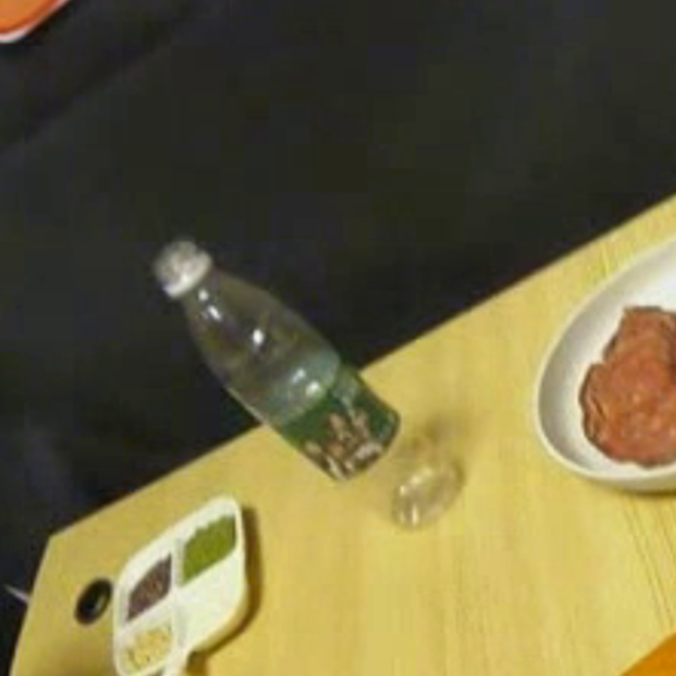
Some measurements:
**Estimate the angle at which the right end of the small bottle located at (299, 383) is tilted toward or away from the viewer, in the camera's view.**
17 deg away

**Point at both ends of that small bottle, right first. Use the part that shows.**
(449, 505) and (161, 251)

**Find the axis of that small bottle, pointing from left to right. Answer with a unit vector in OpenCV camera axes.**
(0.68, 0.68, 0.27)

